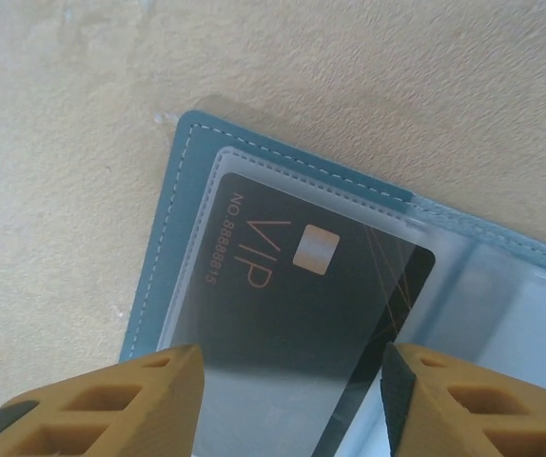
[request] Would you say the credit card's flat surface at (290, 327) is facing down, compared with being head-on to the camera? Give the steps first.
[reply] Normal (right, down, forward): x=-0.21, y=0.21, z=-0.96
Result: Yes
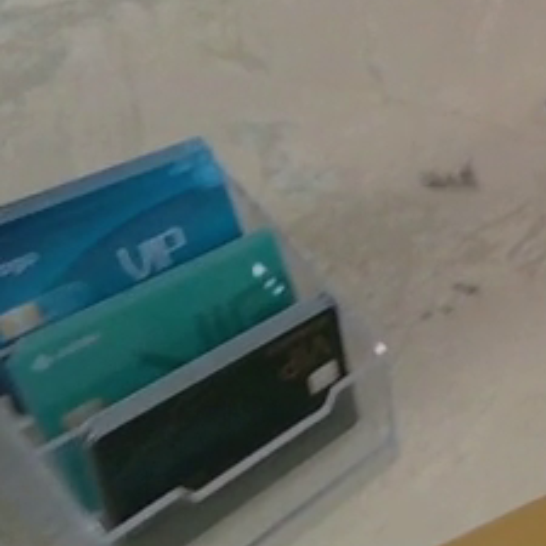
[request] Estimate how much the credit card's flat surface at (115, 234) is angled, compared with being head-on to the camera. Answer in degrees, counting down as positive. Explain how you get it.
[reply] Normal (right, down, forward): x=0.53, y=0.03, z=-0.85
Result: 1
